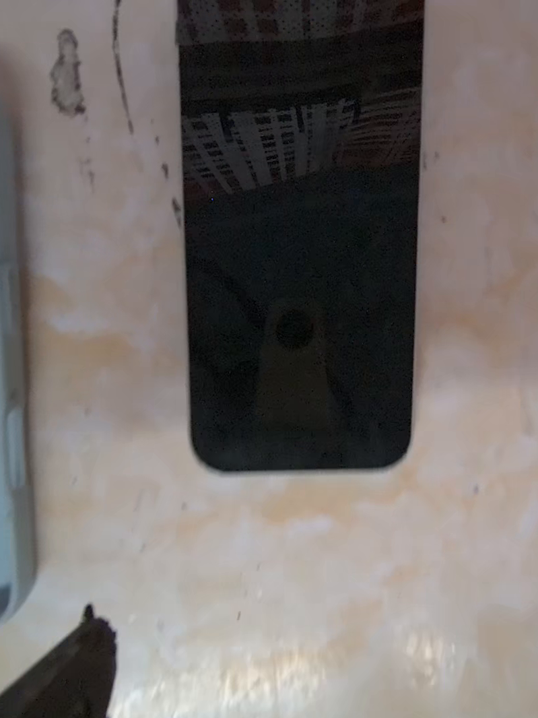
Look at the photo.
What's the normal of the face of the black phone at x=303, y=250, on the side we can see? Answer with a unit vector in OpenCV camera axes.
x=-0.02, y=0.04, z=-1.00
